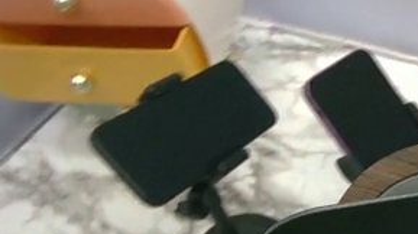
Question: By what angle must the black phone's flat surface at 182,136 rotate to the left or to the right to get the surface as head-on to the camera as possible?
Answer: turn it left by 25°

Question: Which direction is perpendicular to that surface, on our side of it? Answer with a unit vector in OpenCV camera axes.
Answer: x=0.43, y=-0.40, z=-0.81

